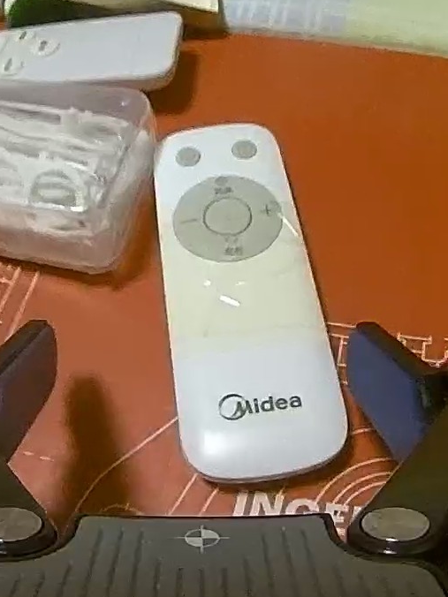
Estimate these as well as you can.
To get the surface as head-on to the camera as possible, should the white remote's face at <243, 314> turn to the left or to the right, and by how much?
Turn it 2 degrees to the right
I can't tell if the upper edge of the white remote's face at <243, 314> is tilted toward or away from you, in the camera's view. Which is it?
Away from me
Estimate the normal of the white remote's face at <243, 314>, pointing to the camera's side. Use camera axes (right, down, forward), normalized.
[-0.06, -0.50, -0.86]
